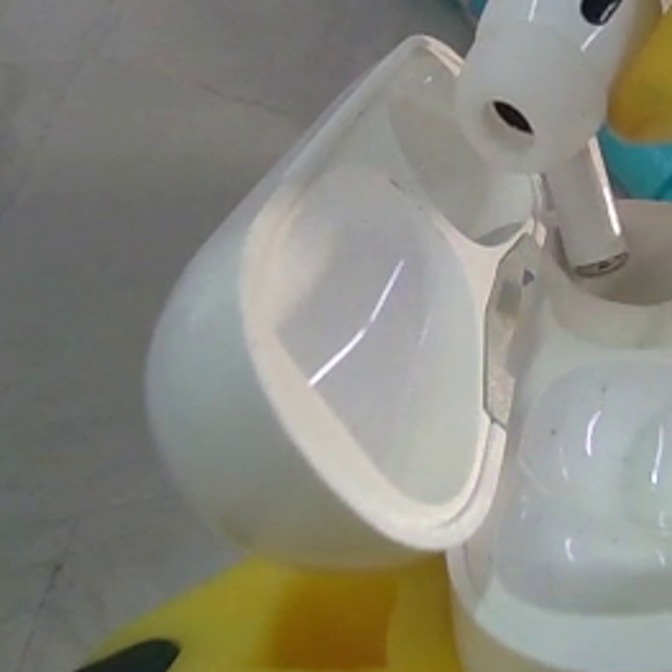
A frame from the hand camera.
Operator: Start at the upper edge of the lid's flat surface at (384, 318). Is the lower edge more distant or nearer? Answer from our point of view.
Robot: Nearer
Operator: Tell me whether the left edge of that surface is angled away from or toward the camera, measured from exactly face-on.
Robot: Toward the camera
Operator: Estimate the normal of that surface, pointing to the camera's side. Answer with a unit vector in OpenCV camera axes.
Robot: (0.67, -0.48, -0.56)
